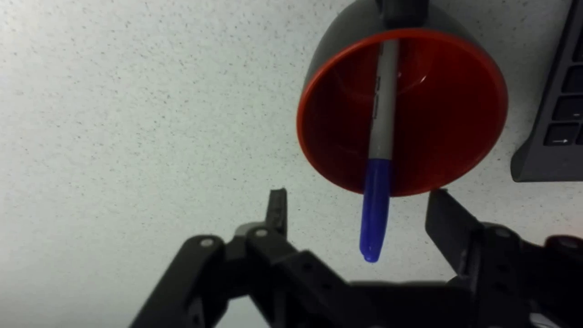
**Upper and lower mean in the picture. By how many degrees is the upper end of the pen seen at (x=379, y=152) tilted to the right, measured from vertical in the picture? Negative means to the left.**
4

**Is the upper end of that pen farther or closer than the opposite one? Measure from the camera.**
Farther.

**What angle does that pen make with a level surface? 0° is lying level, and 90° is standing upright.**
54°.

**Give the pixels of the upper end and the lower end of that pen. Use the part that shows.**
(x=388, y=39) and (x=370, y=262)

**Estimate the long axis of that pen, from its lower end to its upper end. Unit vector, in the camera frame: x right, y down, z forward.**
(0.13, -0.97, 0.19)

